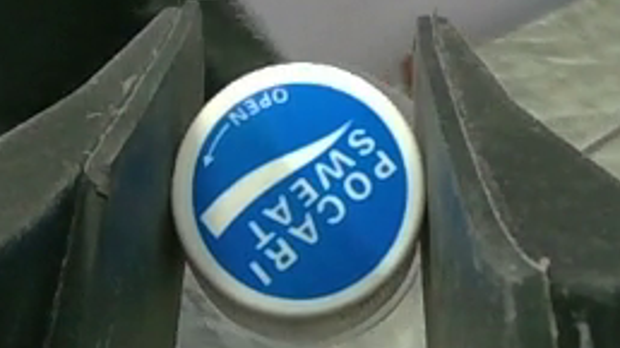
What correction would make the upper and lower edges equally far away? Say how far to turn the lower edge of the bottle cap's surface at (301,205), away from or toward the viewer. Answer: turn it away from the viewer by 3 degrees
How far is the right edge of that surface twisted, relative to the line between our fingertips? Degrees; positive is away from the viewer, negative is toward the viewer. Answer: -5
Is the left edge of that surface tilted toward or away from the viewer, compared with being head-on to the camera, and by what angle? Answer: away by 8 degrees
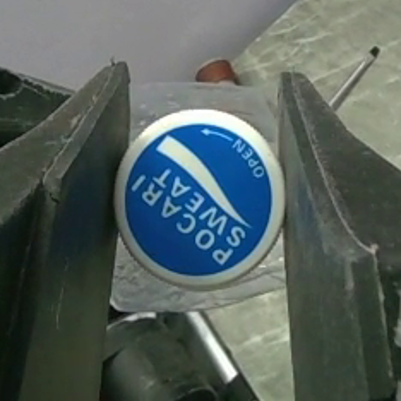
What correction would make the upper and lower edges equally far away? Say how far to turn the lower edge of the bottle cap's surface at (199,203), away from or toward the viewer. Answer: turn it toward the viewer by 6 degrees
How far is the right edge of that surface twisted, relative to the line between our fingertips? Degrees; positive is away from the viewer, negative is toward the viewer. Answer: 1
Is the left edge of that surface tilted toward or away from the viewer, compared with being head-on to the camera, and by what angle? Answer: away by 2 degrees
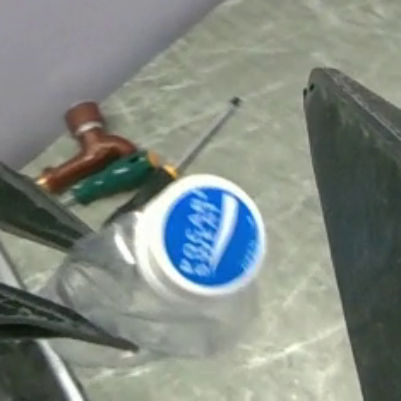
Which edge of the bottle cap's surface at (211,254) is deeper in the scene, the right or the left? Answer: right
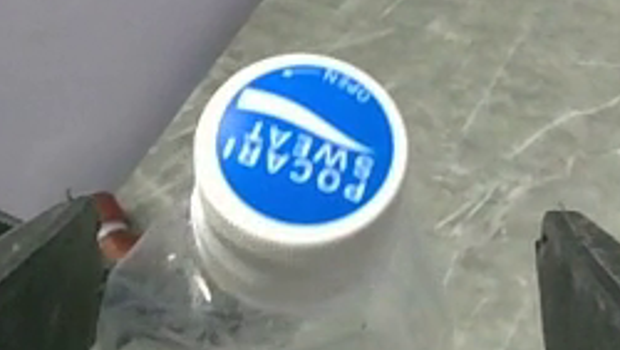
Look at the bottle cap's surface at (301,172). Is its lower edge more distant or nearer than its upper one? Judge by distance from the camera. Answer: nearer
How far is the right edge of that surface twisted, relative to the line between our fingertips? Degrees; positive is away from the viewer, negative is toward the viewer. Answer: 5
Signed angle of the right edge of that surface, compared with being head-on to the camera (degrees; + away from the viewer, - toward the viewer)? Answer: 2
